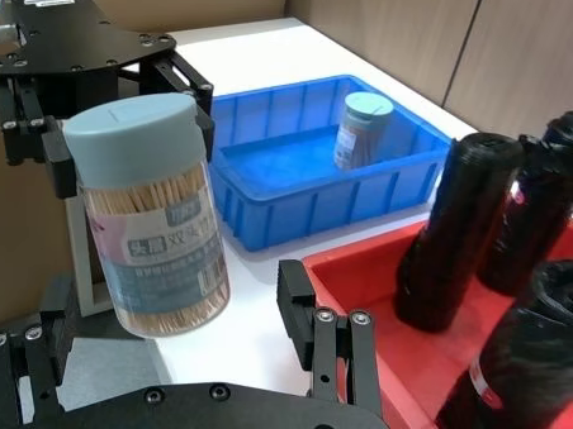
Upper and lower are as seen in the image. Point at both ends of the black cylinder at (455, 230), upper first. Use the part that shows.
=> (499, 134) and (410, 325)
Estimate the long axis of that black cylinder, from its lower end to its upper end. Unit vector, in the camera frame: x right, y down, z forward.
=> x=0.19, y=-0.76, z=-0.62
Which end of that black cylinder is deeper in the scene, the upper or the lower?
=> the lower end
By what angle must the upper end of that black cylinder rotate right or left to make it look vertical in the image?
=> turn it 25° left
